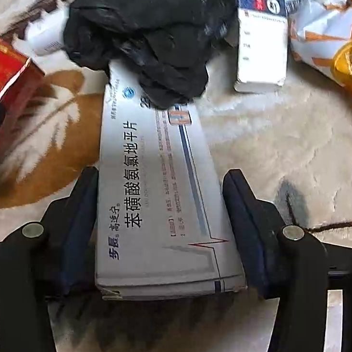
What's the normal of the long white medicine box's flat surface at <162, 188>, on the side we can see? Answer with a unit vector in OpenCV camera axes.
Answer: x=0.19, y=-0.65, z=-0.73
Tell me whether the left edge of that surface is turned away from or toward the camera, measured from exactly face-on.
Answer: toward
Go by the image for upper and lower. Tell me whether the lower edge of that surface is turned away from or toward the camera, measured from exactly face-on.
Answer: toward
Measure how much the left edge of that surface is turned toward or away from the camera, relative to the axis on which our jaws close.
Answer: toward by 9°
